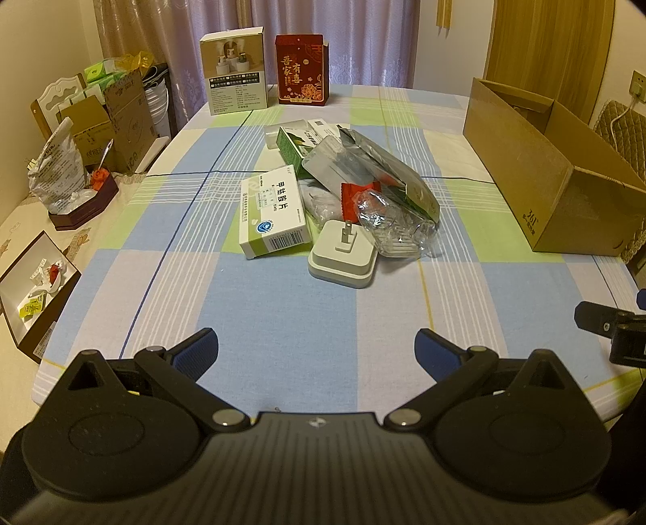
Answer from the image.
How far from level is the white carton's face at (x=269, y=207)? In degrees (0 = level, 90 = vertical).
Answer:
12°
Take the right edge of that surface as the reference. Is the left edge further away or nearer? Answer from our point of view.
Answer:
further away
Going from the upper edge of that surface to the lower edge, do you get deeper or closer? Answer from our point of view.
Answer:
closer
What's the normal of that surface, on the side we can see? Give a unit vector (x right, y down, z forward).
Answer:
x=-0.20, y=-0.61, z=-0.77
